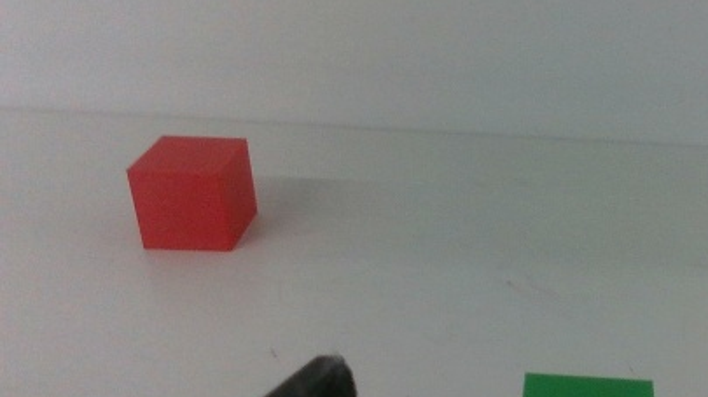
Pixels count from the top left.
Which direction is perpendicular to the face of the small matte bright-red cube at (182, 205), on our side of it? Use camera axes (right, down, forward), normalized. [-0.13, 0.47, -0.87]
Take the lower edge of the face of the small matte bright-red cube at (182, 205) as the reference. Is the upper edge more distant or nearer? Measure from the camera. nearer
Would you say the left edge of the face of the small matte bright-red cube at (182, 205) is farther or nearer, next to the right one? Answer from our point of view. farther
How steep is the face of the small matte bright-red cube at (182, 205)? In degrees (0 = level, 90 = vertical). 89 degrees
